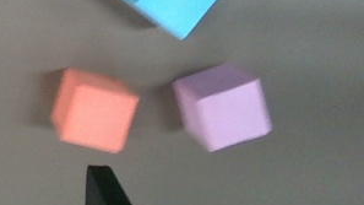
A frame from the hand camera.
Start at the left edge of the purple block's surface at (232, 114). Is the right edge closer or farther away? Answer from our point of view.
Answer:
Farther away
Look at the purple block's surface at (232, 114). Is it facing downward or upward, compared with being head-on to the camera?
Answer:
Downward
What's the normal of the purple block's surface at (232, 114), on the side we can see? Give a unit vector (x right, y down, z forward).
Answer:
x=0.36, y=0.35, z=-0.86
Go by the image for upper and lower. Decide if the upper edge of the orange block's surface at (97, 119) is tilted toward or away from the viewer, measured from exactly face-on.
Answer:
Toward the viewer
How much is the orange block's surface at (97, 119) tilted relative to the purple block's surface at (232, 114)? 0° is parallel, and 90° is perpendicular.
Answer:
3 degrees
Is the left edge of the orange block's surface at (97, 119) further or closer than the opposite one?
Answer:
Closer
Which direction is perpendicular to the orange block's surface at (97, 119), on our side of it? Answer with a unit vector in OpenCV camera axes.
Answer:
x=0.41, y=0.33, z=-0.85
